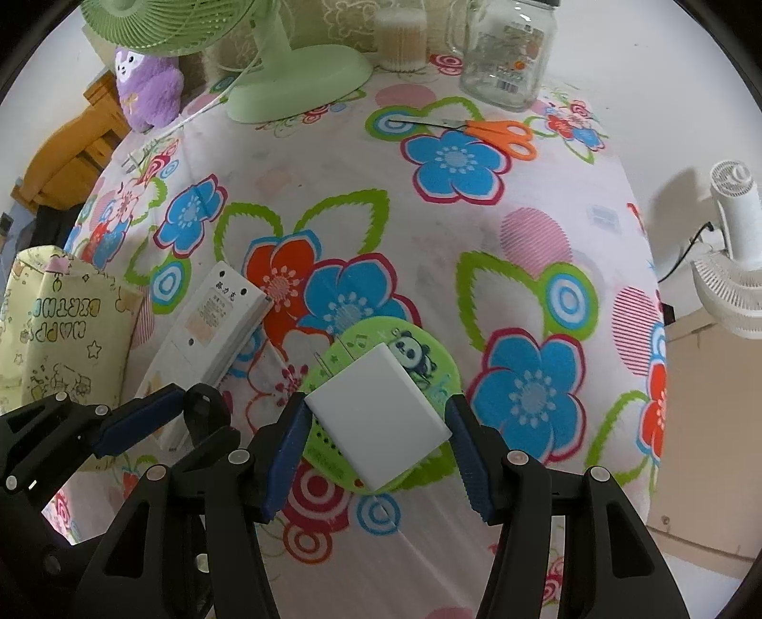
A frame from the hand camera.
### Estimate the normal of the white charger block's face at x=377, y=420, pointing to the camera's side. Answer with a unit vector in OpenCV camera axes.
x=-0.08, y=-0.32, z=-0.95

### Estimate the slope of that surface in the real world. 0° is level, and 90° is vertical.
0°

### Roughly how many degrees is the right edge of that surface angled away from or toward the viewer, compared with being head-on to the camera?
Toward the viewer by 5°

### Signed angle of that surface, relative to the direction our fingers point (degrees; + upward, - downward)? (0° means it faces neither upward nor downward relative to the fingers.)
30

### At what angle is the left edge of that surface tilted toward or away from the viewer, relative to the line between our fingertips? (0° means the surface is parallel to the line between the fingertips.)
Away from the viewer by 5°

